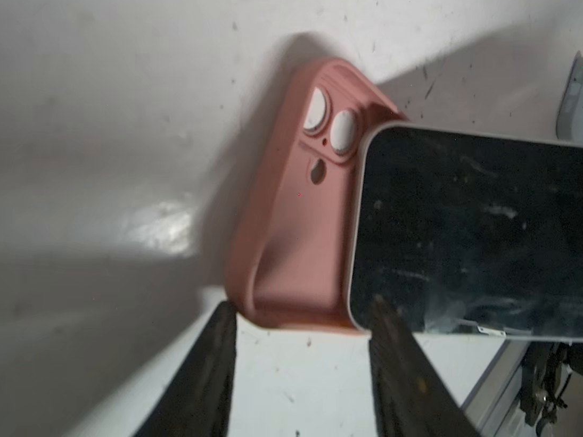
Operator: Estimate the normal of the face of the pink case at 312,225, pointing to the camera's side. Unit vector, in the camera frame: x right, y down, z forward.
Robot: [0.57, 0.29, -0.77]
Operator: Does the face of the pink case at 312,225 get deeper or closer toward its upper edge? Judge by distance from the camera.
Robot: closer
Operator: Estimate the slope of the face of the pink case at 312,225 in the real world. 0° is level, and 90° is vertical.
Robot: 5°
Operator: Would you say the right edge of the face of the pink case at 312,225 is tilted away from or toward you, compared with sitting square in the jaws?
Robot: away from me
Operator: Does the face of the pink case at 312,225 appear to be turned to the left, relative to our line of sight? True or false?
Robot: false
